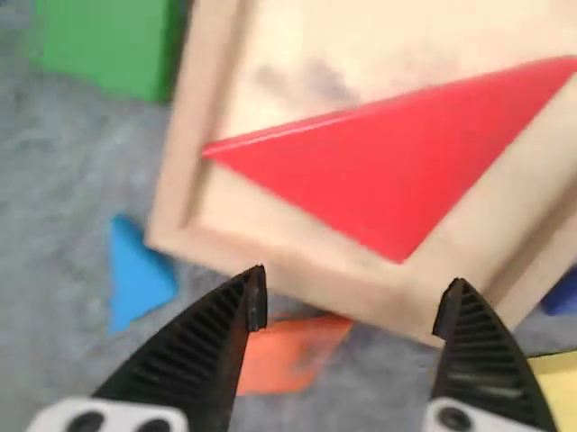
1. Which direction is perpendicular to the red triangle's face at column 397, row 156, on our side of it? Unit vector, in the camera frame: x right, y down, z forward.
(-0.13, 0.48, -0.86)
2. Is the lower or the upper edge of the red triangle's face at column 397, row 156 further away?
lower
